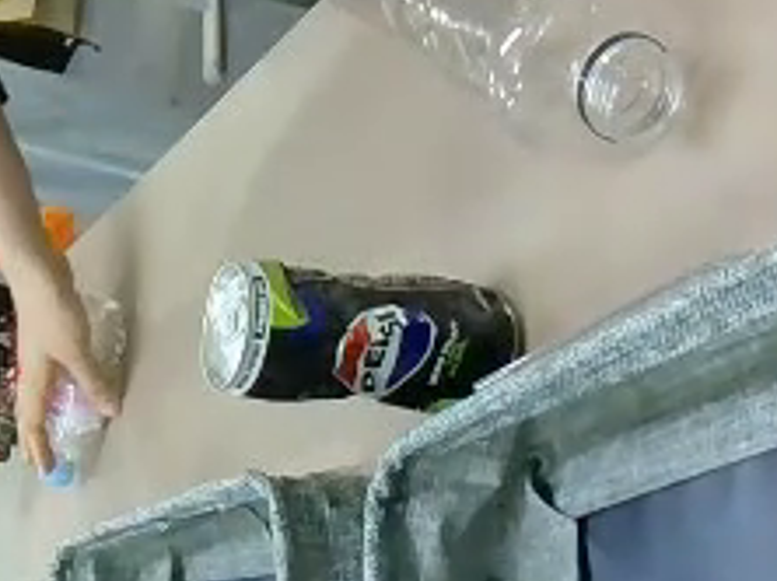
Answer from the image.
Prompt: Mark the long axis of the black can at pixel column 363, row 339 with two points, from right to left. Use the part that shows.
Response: column 523, row 348 and column 204, row 331

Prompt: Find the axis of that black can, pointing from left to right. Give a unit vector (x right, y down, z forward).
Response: [0.88, 0.06, 0.48]

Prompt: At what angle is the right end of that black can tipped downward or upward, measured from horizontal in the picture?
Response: 3° downward

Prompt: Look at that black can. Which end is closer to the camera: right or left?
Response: The left end

